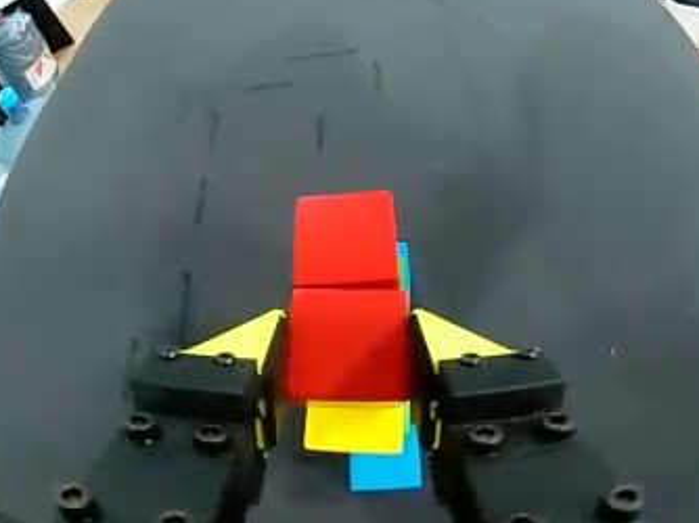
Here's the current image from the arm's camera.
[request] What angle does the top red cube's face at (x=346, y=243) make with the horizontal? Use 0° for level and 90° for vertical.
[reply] 0 degrees.
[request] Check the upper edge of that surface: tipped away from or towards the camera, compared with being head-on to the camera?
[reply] Away.
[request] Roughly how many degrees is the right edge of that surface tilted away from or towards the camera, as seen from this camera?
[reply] Towards by 7 degrees.
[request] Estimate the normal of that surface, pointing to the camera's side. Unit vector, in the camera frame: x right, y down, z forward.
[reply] (-0.10, -0.43, -0.90)
